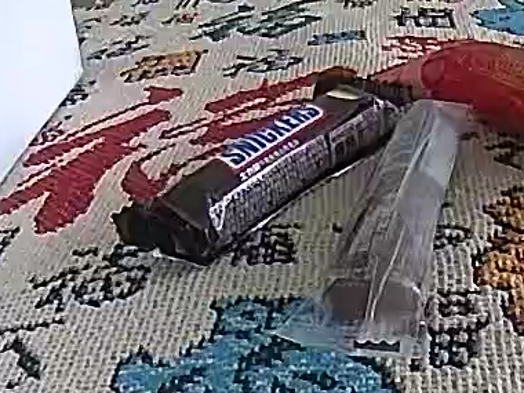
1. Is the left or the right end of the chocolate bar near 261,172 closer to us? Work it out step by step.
Ends: right 388,92; left 139,260
Axis, left to right (right, down, forward): x=0.60, y=-0.44, z=0.67
Result: Left
